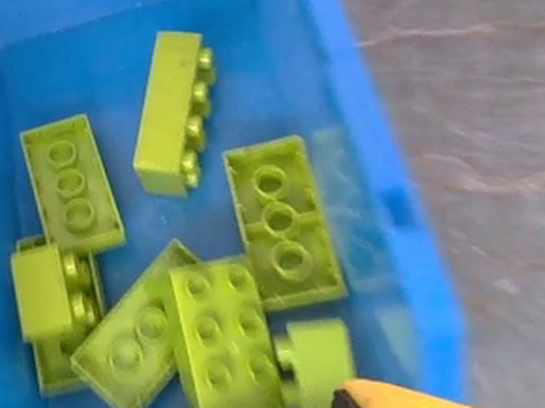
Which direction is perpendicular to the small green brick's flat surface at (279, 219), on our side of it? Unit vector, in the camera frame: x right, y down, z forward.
x=-0.10, y=-0.27, z=-0.96
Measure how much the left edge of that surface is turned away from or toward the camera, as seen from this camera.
away by 5°
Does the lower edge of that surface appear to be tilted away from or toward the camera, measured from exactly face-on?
toward
